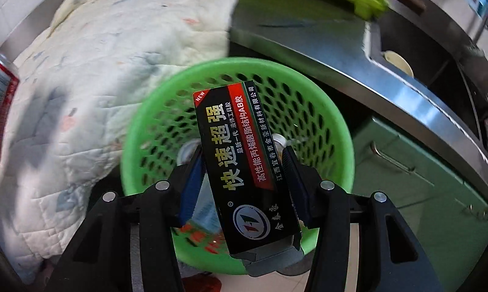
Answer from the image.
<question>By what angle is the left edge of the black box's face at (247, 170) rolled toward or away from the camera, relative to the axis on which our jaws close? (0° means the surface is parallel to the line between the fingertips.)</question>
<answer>Toward the camera by 2°</answer>
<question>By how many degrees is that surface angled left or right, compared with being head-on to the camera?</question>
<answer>Right by 3°</answer>
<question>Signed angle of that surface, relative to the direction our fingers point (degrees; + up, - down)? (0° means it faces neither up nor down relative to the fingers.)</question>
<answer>42</answer>
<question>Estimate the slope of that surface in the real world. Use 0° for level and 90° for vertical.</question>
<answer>8°</answer>
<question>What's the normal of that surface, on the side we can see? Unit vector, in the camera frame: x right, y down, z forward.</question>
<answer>x=0.04, y=-0.24, z=-0.97</answer>
